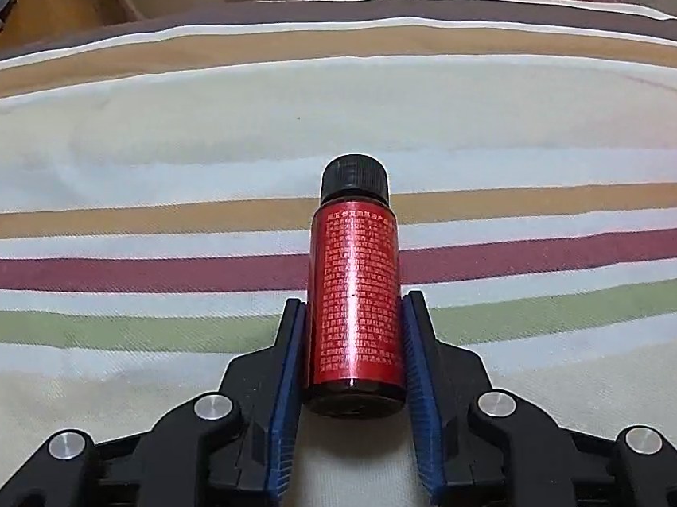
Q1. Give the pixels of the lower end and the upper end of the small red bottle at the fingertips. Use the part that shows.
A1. (352, 418) and (358, 154)

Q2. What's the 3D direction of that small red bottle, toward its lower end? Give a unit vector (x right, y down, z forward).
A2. [-0.04, 0.82, -0.57]

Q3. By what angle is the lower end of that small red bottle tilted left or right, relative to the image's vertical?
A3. 1° left

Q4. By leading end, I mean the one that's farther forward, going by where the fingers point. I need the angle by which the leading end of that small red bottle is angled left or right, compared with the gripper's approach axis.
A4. 2° right

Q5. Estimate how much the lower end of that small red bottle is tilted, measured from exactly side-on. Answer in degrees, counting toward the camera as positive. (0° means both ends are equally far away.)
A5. 34

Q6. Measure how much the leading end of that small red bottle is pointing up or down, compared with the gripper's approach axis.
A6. 32° up

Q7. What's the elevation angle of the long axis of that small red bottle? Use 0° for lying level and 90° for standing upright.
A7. 3°

